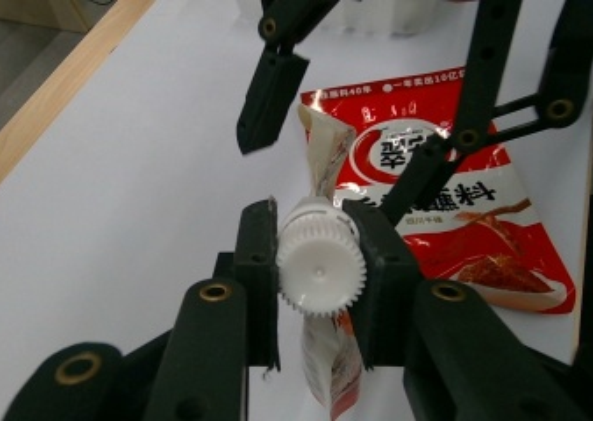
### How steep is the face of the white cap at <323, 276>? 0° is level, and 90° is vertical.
35 degrees

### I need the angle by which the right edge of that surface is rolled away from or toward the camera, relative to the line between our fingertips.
toward the camera by 5 degrees

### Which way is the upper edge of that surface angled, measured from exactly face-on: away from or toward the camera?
toward the camera

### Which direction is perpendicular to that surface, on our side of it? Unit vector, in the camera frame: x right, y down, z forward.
x=-0.02, y=0.11, z=-0.99

